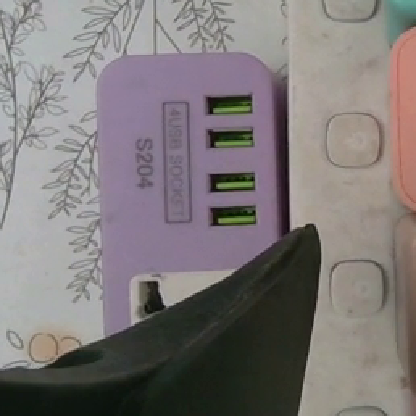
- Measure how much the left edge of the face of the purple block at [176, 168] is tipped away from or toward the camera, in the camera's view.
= Away from the camera by 17 deg
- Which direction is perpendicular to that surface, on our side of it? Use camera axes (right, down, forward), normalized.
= x=-0.26, y=0.03, z=-0.97
